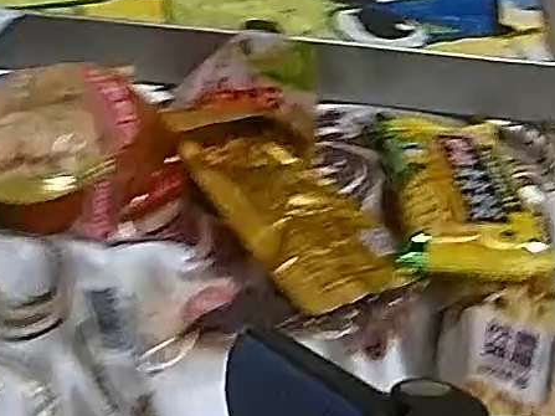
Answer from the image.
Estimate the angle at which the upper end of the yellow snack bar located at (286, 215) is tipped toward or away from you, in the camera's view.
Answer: 33° away from me.
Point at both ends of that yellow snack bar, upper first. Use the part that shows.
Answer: (198, 121) and (371, 309)
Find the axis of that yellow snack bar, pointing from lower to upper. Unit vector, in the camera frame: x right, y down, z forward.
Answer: x=-0.58, y=-0.61, z=0.54
